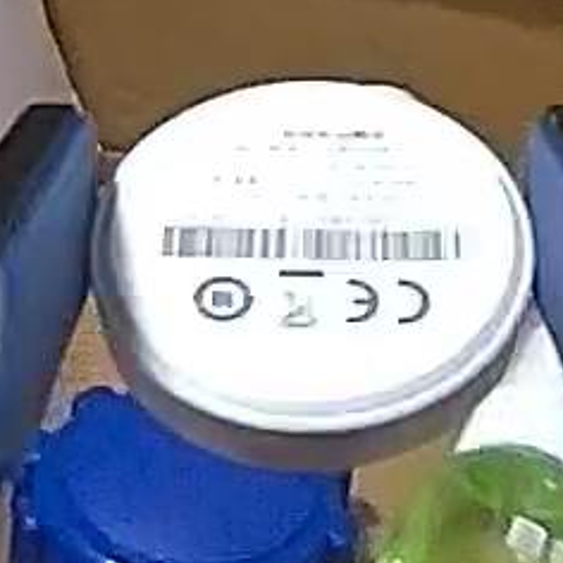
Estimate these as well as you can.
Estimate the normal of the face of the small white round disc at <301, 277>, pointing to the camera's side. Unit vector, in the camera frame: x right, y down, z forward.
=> (0.01, -0.60, -0.80)
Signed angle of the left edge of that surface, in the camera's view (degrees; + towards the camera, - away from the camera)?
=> 1
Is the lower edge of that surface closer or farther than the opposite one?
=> Closer.
